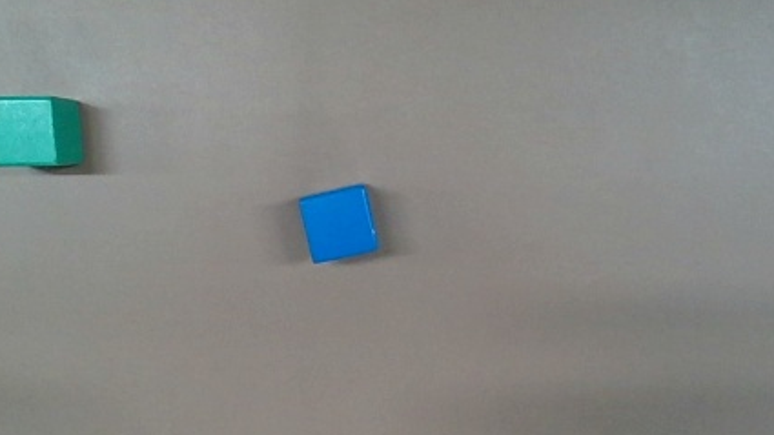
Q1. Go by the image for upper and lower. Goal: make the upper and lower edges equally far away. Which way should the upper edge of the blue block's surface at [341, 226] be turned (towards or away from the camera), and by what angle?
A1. turn it away from the camera by 6 degrees

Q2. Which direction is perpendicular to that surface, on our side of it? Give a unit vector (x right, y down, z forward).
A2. x=0.01, y=0.09, z=-1.00

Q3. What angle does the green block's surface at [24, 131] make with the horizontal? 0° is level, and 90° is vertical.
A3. 1 degree

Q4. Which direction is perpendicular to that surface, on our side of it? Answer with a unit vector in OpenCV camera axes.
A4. x=0.04, y=0.08, z=-1.00

